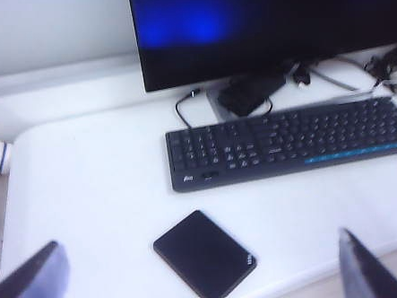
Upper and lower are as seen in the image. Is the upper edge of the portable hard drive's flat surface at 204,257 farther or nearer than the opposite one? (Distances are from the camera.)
farther

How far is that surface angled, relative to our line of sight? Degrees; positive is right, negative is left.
-4

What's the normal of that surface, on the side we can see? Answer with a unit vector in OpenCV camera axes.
(-0.06, -0.74, -0.67)

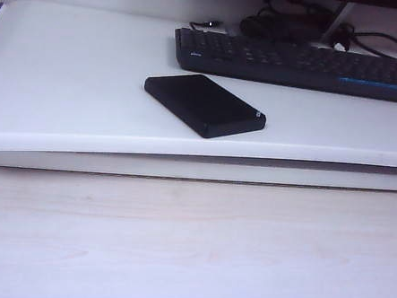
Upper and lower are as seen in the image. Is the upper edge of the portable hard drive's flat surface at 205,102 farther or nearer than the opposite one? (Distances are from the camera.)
farther

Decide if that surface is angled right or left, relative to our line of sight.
right

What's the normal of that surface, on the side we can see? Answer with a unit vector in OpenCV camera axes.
(0.18, -0.86, -0.47)

